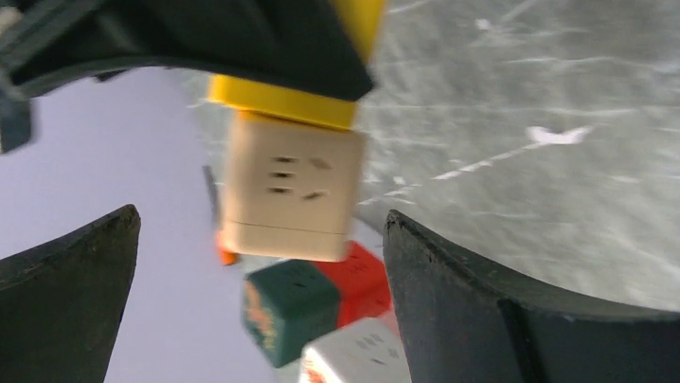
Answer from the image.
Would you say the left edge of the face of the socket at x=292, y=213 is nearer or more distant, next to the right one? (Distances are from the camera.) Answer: Nearer
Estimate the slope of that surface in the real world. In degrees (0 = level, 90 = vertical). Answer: 65 degrees
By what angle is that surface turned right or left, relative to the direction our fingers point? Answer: 8 degrees right
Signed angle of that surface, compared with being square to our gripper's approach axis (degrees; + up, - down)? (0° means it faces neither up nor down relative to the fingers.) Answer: 35
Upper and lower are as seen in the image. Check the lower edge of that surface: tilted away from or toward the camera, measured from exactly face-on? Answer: Away
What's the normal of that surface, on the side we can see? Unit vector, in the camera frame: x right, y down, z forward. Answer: (0.25, 0.32, -0.91)
